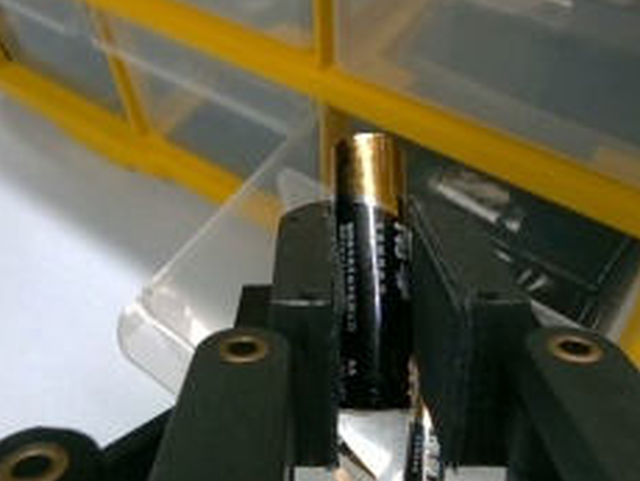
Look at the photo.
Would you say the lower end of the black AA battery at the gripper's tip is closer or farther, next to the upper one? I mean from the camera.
closer
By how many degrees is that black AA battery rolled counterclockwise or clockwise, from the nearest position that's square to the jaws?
0 deg
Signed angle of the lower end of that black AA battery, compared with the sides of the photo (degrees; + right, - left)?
3
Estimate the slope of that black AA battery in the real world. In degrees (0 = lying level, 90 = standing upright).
12 deg
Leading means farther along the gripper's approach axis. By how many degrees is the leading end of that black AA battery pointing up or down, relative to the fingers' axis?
up by 46 deg
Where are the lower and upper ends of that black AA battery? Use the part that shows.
(380, 407) and (367, 134)
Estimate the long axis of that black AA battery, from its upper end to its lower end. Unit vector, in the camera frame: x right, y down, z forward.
[0.00, 0.92, -0.40]
